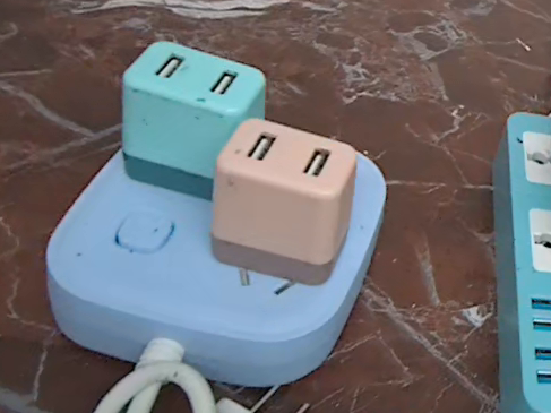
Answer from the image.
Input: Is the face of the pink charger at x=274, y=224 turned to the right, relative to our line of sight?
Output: no
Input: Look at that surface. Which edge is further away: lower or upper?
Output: lower
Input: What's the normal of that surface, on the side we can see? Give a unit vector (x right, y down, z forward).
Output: [-0.37, 0.66, -0.66]
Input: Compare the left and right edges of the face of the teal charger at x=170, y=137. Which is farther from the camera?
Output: left
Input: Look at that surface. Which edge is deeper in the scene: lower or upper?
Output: lower
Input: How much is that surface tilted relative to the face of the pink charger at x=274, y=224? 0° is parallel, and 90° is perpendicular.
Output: 2°
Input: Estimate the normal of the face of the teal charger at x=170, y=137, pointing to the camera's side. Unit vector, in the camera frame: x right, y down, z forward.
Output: [-0.39, 0.64, -0.67]
